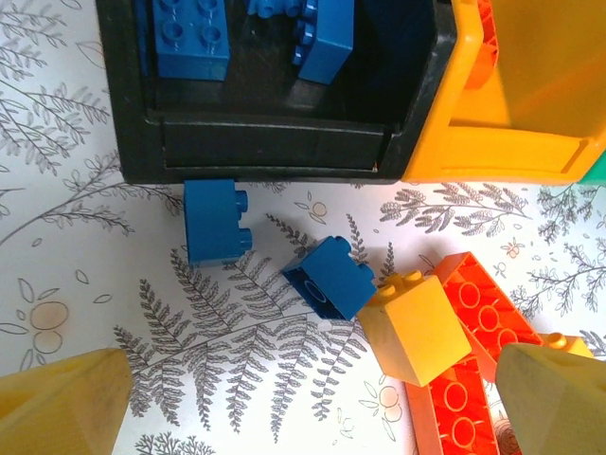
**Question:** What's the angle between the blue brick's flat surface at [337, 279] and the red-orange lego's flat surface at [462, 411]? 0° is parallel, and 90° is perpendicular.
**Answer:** 4 degrees

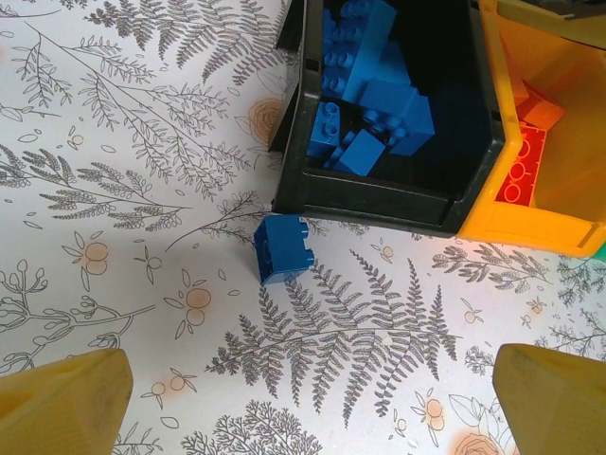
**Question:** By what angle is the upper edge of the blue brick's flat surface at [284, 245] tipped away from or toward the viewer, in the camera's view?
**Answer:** 15 degrees away

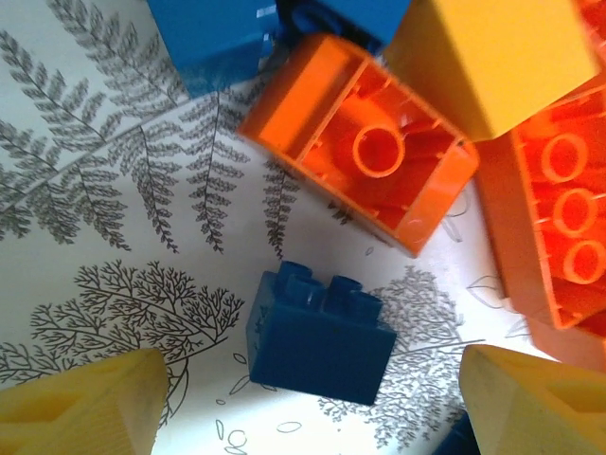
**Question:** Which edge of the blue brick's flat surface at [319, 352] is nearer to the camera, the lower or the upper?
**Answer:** upper

